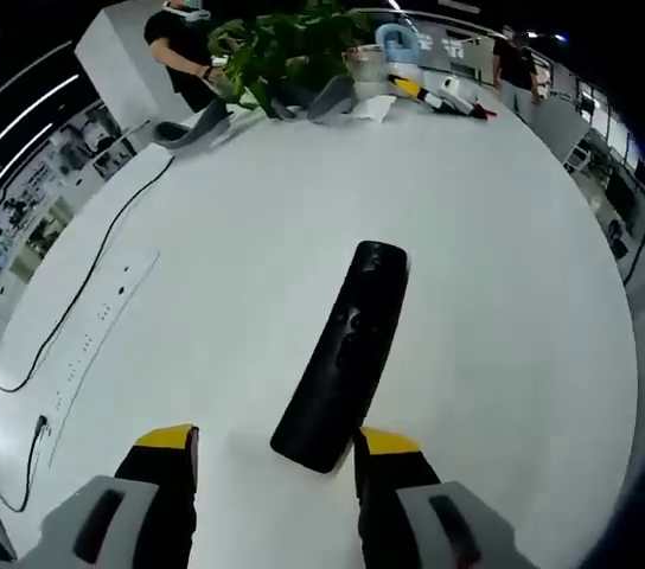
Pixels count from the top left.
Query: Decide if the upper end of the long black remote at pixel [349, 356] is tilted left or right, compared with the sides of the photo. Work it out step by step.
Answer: Ends: upper [387, 243]; lower [300, 464]
Result: Right.
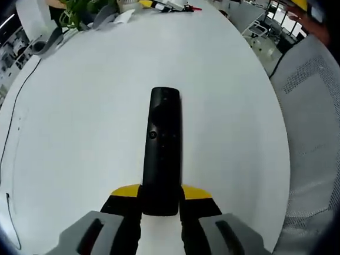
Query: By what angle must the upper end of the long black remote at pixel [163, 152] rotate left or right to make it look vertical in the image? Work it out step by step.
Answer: Ends: upper [166, 87]; lower [158, 215]
Result: Turn it 4° left.
